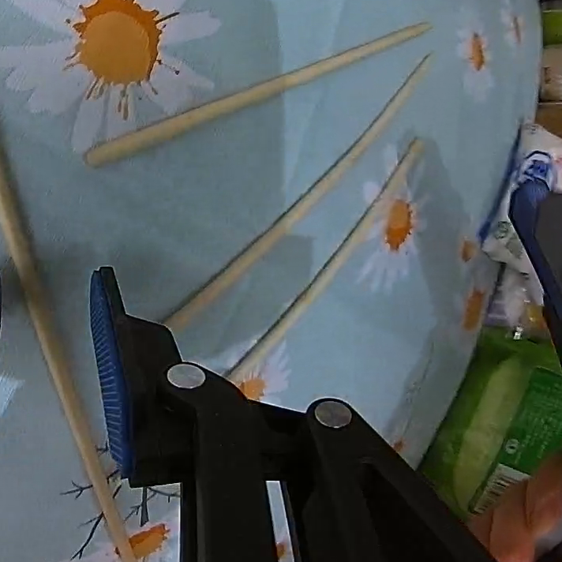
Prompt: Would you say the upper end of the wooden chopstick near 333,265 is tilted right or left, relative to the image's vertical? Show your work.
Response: Ends: upper 419,139; lower 232,379
Result: right

